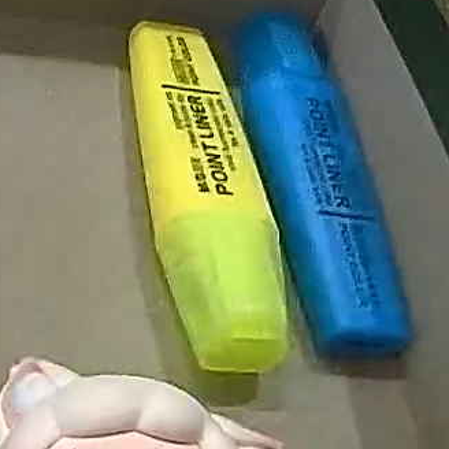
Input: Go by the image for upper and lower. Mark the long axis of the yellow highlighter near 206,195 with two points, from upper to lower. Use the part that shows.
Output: 158,18 and 248,375
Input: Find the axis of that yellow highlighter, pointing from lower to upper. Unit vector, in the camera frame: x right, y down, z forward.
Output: x=-0.19, y=-0.75, z=0.63
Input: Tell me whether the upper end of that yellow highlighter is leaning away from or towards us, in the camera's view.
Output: away
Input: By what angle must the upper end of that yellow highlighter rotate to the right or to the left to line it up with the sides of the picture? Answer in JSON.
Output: {"turn": "right", "degrees": 14}
